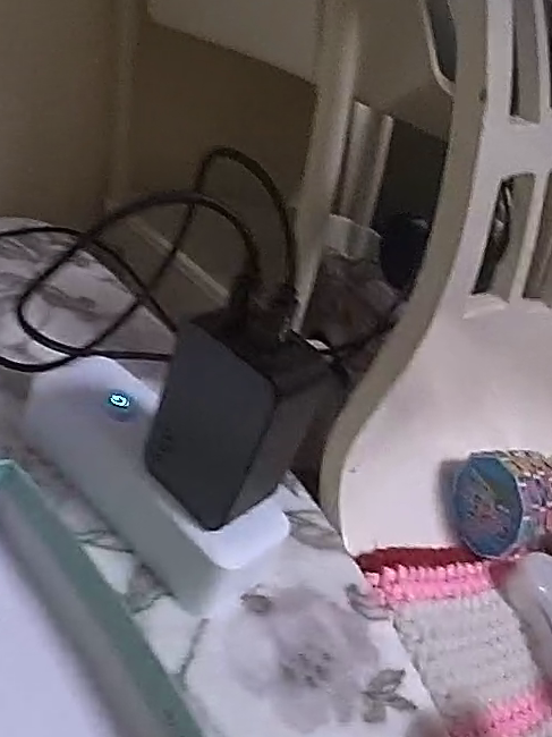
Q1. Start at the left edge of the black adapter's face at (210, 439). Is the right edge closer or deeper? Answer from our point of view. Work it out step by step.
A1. Normal (right, down, forward): [-0.49, 0.27, -0.83]
Result: Closer

